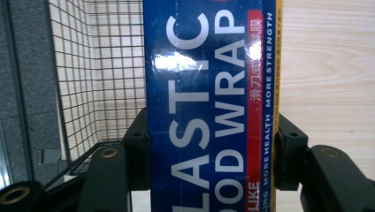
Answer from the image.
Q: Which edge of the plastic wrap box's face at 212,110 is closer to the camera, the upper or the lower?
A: The upper edge.
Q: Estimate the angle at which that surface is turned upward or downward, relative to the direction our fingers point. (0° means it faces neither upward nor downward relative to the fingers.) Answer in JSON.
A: {"direction": "up", "degrees": 11}
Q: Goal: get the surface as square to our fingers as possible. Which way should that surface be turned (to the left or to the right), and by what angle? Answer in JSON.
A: {"turn": "right", "degrees": 3}
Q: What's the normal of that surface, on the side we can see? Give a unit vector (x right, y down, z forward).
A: x=-0.05, y=0.11, z=-0.99
